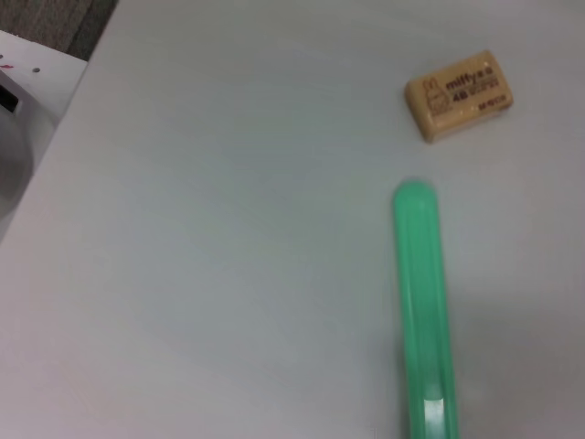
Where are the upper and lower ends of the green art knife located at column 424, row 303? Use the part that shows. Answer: column 414, row 180 and column 435, row 438
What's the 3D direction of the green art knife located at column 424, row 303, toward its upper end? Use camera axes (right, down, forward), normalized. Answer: x=-0.01, y=-0.96, z=0.26
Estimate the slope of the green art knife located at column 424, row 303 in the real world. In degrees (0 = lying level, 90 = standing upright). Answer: 4°
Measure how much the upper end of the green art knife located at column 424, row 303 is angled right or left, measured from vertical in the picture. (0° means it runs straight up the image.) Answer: left by 5°
